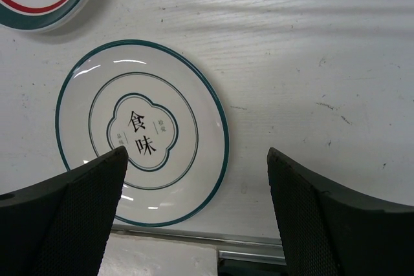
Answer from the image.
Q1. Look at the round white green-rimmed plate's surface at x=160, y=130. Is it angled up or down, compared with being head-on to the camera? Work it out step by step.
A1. Normal (right, down, forward): [-0.26, 0.24, -0.93]
Result: down

